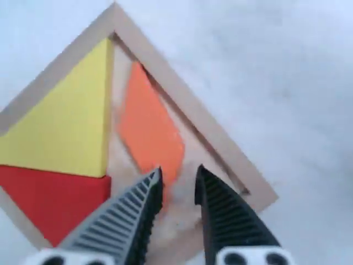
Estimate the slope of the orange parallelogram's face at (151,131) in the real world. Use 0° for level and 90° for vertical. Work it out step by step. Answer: Normal (right, down, forward): [-0.09, 0.11, -0.99]
Up: [-0.11, 0.12, -0.99]
Result: 2 deg.
